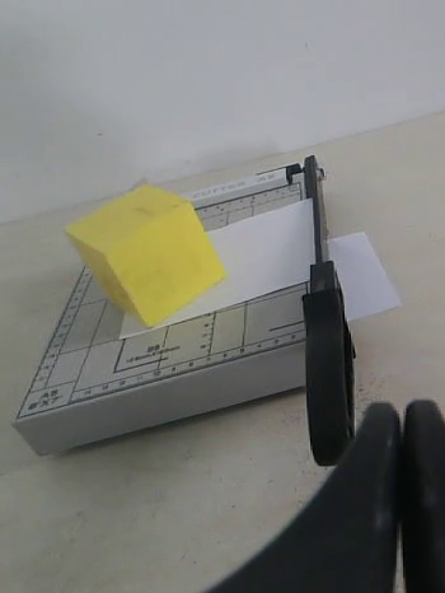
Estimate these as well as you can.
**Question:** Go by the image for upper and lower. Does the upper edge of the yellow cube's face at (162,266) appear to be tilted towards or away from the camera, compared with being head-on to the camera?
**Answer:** towards

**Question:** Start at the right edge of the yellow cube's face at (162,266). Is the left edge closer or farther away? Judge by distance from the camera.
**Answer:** closer

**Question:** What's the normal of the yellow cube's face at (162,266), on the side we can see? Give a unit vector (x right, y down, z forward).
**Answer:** x=0.52, y=0.29, z=-0.81

